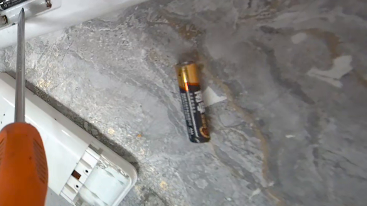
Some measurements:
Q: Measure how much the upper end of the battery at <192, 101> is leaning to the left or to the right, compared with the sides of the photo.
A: 10° to the left
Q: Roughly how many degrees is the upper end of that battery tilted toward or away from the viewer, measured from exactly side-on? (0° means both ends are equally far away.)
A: 14° toward the viewer
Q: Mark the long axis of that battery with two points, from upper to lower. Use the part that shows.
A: <185, 62> and <199, 142>
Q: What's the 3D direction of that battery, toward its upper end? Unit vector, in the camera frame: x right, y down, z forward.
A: (-0.13, -0.96, -0.24)
